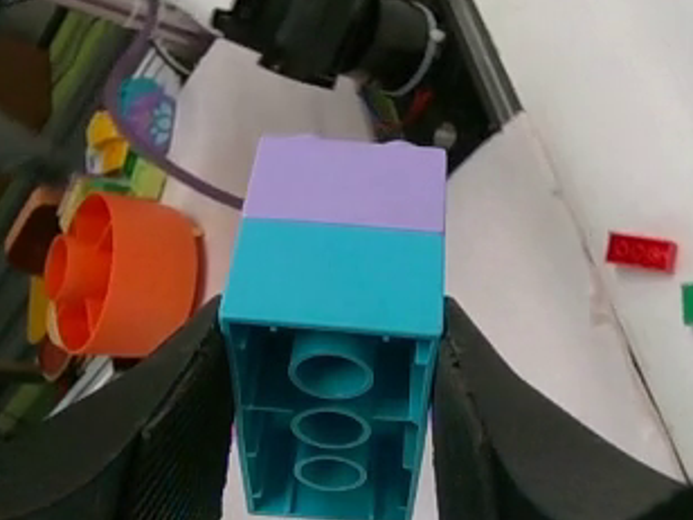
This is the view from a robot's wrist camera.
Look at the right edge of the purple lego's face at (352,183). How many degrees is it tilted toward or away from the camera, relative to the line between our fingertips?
1 deg away
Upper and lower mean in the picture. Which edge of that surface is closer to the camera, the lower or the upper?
lower
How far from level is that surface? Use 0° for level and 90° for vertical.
57 deg
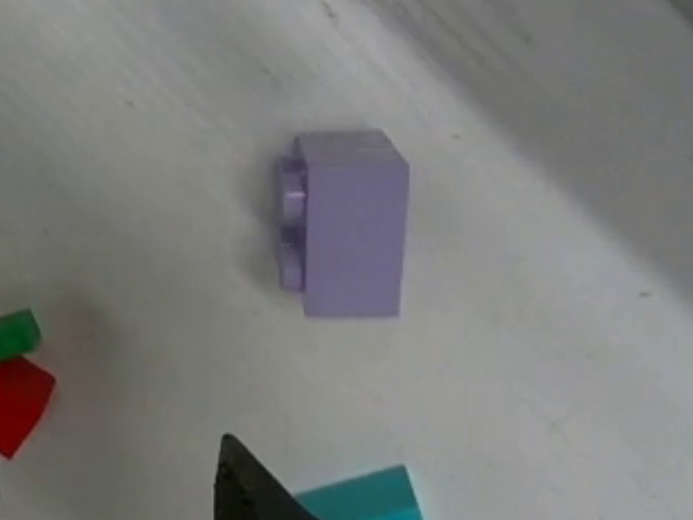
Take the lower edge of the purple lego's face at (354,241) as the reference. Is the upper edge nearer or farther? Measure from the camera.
nearer
